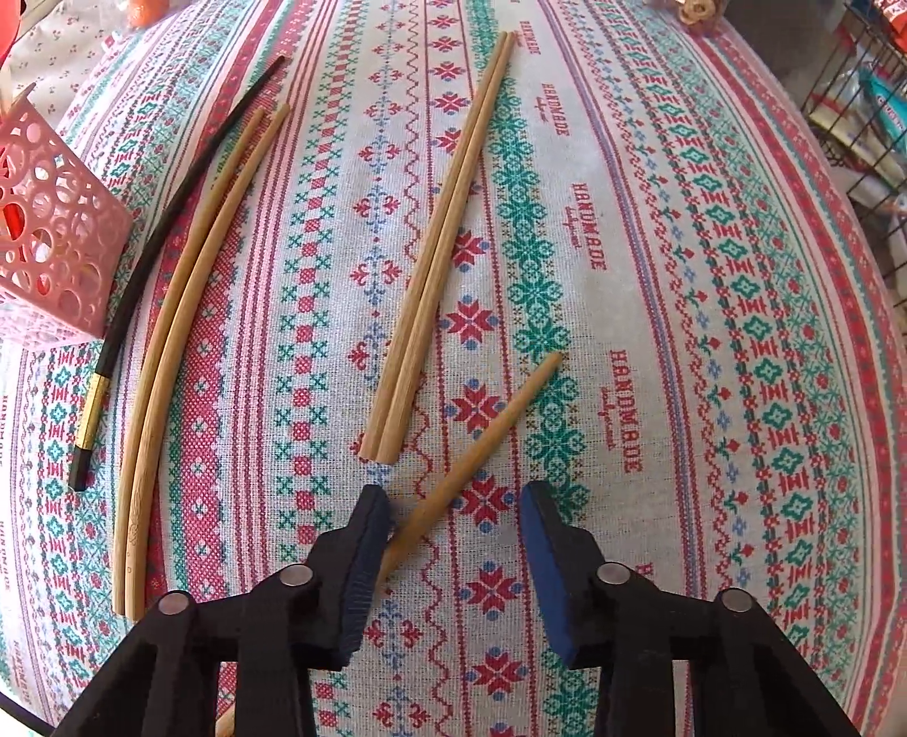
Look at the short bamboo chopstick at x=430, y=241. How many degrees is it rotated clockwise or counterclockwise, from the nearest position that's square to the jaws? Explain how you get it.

Ends: upper x=504, y=33; lower x=367, y=459
Axis, lower to upper (right, down, forward): x=0.24, y=-0.94, z=0.25
Fingers: x=0.00, y=-0.23, z=0.97
Result: Clockwise by 15°

